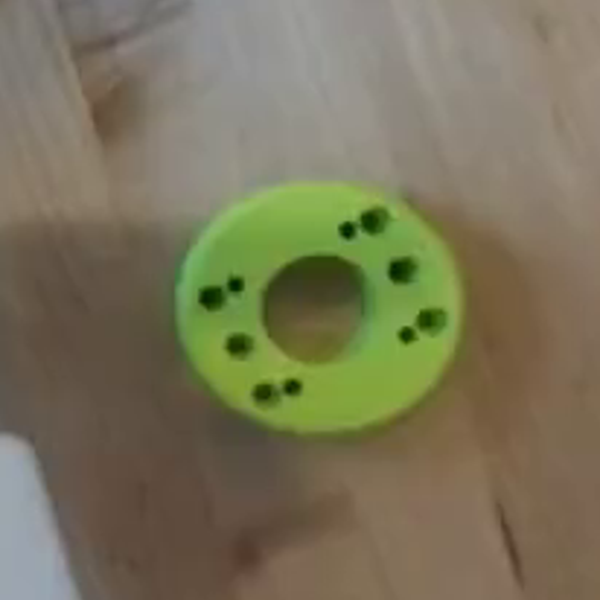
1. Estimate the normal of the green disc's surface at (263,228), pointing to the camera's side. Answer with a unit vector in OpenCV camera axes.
[0.24, 0.00, -0.97]
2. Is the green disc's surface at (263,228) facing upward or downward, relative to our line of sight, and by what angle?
upward by 4 degrees
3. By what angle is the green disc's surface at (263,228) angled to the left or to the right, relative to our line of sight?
to the right by 12 degrees
